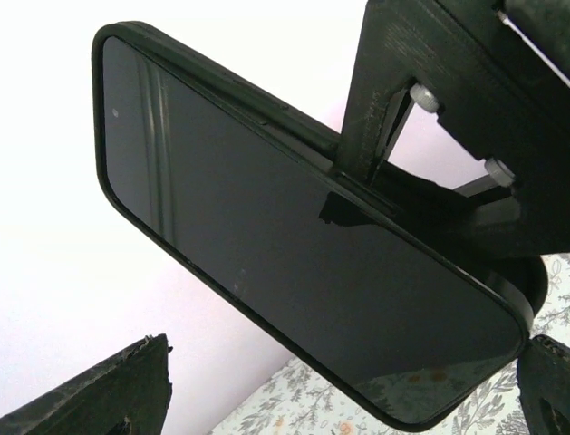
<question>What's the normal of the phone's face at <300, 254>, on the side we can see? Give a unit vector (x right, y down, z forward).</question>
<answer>x=-0.58, y=0.46, z=-0.67</answer>
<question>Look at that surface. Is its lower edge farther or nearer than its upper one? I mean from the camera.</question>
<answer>Farther</answer>
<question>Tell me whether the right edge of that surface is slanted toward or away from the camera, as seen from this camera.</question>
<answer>Toward the camera</answer>
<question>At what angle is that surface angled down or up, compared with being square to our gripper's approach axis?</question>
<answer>Down by 6°</answer>
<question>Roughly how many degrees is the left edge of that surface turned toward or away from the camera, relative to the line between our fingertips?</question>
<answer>Away from the camera by 29°</answer>
